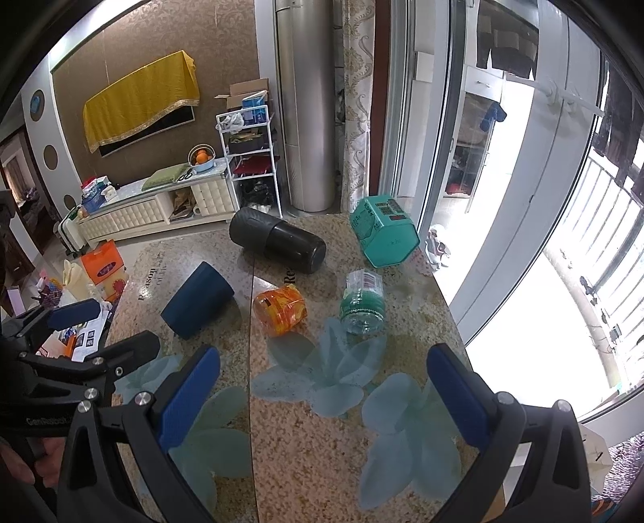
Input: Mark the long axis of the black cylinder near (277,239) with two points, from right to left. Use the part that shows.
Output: (322,262) and (232,217)
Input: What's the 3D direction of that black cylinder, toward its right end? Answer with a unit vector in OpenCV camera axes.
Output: [0.86, 0.44, -0.27]
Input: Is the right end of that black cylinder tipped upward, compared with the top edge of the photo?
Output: No.
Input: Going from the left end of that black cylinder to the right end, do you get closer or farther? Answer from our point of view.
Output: Closer.
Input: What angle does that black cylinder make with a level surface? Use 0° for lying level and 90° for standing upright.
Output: 8°.
